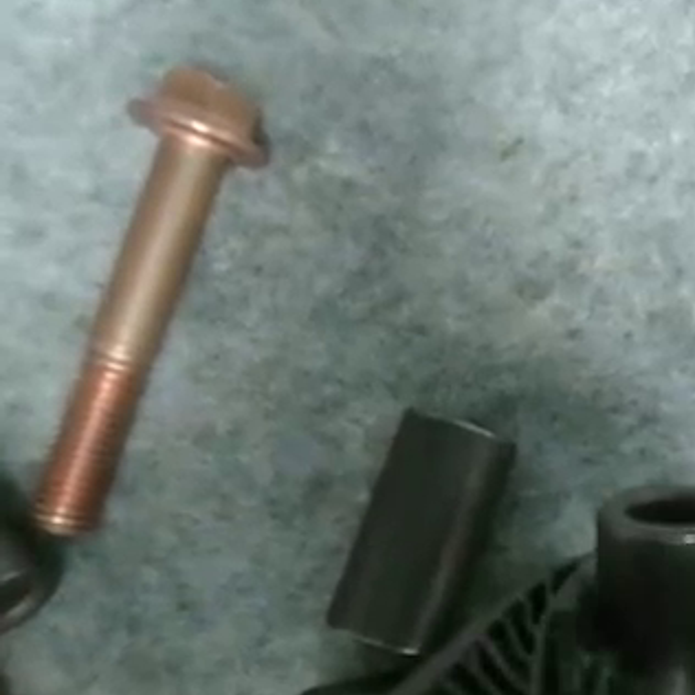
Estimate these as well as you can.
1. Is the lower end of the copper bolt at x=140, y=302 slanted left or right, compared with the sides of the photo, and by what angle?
20° left
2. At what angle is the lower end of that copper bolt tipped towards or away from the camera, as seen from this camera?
2° towards
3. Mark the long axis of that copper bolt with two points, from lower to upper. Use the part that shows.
x=57, y=534 and x=222, y=79
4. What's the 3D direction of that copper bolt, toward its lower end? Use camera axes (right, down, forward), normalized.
(-0.31, 0.95, -0.05)
